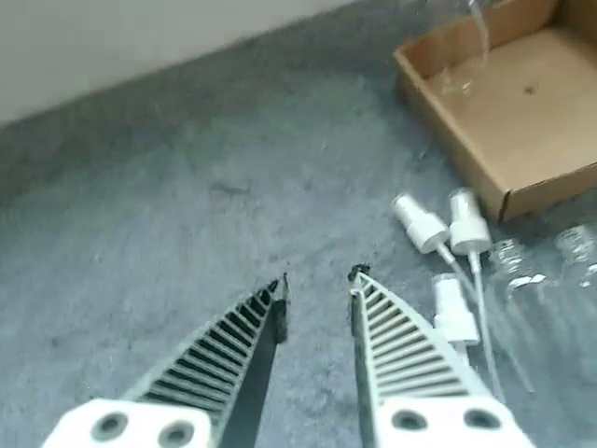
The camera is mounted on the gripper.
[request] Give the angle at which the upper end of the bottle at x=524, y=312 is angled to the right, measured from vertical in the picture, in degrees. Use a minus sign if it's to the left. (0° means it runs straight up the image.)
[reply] -14
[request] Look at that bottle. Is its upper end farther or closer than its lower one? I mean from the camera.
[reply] Farther
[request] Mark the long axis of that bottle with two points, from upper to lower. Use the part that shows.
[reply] x=505, y=240 and x=544, y=391
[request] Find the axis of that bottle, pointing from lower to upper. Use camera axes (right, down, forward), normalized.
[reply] [-0.01, -0.89, 0.46]
